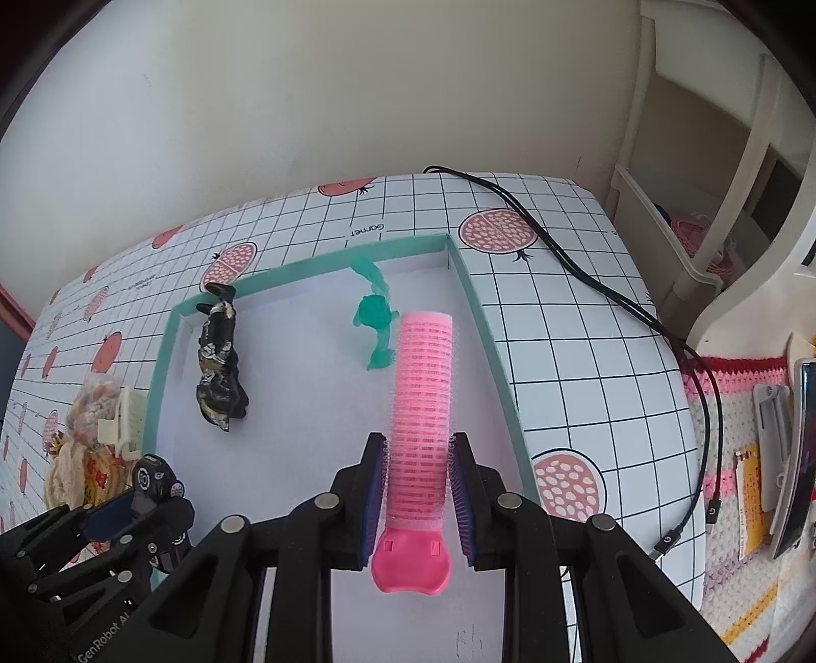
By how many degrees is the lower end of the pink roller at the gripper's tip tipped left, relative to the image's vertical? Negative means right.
3
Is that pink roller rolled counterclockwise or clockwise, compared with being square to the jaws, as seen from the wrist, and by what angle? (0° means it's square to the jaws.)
3 degrees clockwise
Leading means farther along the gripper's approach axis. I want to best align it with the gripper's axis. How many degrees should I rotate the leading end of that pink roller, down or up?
turn it 63 degrees down
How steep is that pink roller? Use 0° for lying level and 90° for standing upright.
16 degrees
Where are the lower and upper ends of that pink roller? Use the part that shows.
x=411, y=593 and x=425, y=312
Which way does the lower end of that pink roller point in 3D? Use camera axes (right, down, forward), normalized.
[-0.05, 0.95, -0.30]
